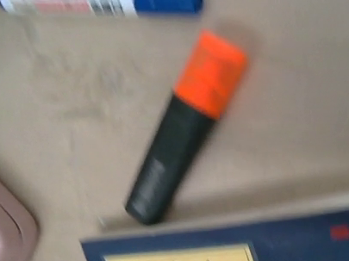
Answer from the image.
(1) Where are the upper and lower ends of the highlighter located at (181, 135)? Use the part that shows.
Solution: (230, 41) and (136, 221)
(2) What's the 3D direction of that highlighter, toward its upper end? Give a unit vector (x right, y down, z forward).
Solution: x=0.45, y=-0.86, z=-0.25
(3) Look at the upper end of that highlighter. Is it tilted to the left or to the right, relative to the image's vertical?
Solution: Right.
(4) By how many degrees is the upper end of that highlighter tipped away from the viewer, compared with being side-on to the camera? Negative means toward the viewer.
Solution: -16
